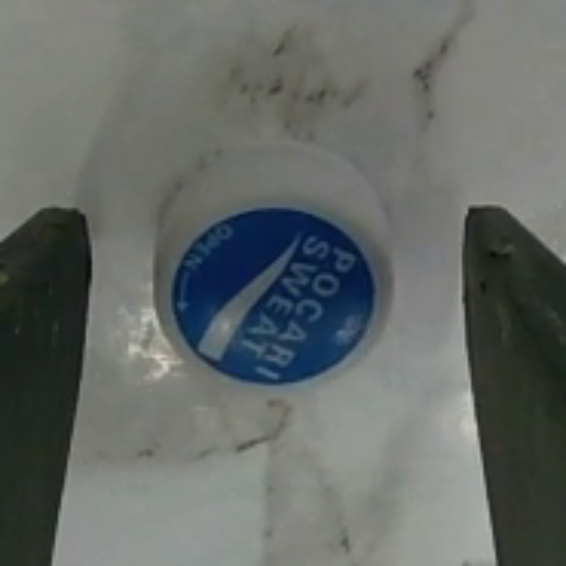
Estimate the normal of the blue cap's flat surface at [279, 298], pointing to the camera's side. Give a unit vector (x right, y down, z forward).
[-0.03, 0.54, -0.84]
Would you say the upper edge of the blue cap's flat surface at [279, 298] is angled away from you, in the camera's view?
No.
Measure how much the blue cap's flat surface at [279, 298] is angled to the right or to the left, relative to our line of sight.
2 degrees to the left.
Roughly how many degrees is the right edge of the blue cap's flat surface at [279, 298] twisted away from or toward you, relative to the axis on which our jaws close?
0 degrees.
